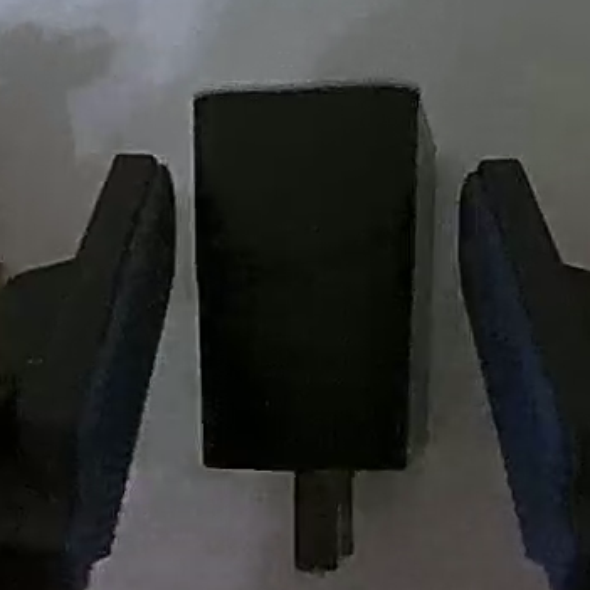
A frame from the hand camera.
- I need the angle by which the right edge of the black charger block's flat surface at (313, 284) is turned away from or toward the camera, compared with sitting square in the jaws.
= 2° toward the camera
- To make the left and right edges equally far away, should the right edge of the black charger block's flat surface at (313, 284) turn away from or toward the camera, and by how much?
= Turn it 2° away from the camera
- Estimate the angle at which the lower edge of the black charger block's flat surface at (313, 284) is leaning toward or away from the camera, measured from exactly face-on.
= 2° away from the camera
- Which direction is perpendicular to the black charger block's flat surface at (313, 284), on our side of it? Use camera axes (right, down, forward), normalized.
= x=-0.05, y=0.04, z=-1.00
